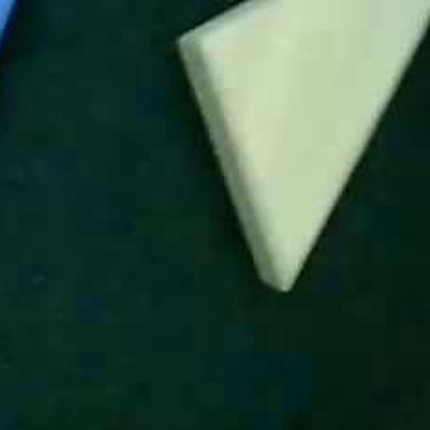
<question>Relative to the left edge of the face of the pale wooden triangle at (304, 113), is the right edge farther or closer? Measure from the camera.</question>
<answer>farther</answer>
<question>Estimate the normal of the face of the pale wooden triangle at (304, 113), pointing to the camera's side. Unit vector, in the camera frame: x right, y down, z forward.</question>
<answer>[0.39, 0.16, -0.91]</answer>
